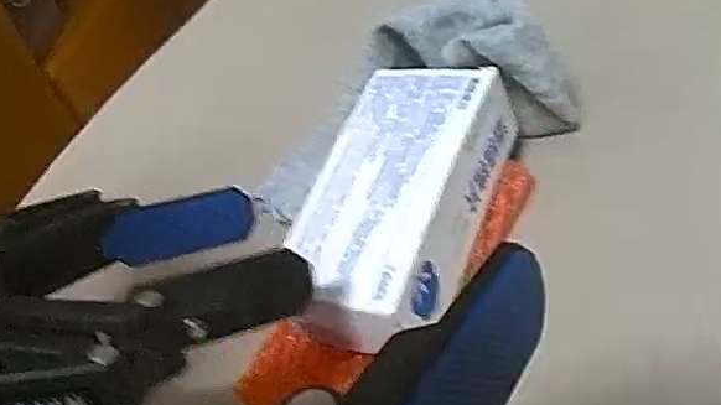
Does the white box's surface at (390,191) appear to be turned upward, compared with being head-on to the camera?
yes

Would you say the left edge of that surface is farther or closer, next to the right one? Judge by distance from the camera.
farther

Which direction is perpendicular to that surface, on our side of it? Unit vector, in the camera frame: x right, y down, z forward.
[-0.46, -0.61, -0.64]

